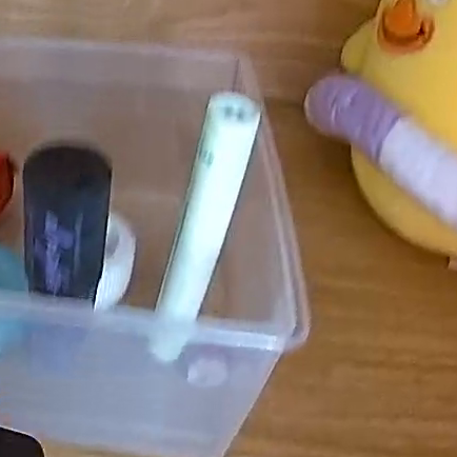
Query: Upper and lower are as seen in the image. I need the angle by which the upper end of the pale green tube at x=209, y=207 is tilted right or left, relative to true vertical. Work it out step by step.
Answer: Ends: upper x=238, y=93; lower x=175, y=318
Axis, lower to upper (right, down, forward): [0.25, -0.73, -0.64]
Up: [0.18, -0.75, -0.64]
Result: 4° right
